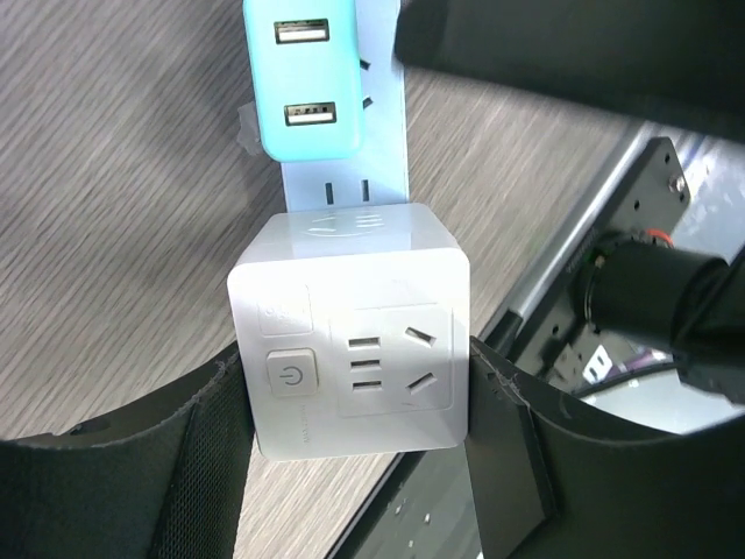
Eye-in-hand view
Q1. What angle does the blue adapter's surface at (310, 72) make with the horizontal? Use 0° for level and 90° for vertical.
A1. 26 degrees.

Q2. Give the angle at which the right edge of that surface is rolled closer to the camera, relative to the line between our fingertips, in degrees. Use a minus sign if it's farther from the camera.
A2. -5

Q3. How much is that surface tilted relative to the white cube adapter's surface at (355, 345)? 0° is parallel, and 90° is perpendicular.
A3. 2 degrees.

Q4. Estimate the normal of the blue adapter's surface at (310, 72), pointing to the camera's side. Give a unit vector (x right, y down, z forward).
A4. [0.09, 0.30, -0.95]

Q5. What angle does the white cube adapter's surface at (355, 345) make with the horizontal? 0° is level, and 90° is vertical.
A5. 28 degrees.

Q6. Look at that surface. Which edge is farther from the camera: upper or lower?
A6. Lower.

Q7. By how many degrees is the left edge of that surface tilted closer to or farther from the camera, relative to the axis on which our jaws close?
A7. 3 degrees closer.

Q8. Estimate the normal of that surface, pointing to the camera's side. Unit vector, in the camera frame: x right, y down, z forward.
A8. [0.06, 0.30, -0.95]

